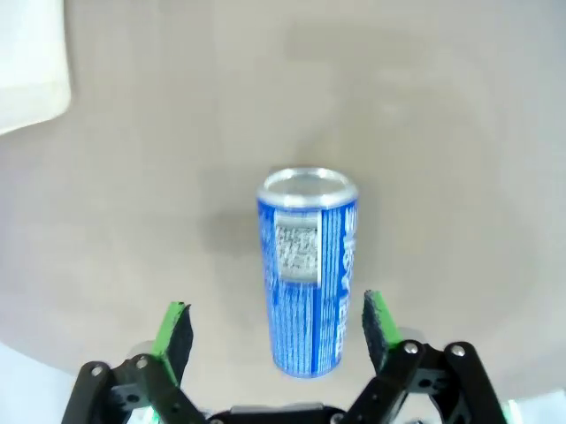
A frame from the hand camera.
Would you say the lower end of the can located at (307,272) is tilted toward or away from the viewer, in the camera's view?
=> away
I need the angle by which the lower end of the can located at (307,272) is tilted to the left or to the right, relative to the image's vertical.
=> 1 degree right
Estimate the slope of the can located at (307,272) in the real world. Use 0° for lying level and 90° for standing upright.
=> 0 degrees
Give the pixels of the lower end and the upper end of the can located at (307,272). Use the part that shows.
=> (307,377) and (305,167)
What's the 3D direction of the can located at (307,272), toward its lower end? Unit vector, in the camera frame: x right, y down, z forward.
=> x=0.05, y=0.92, z=0.39
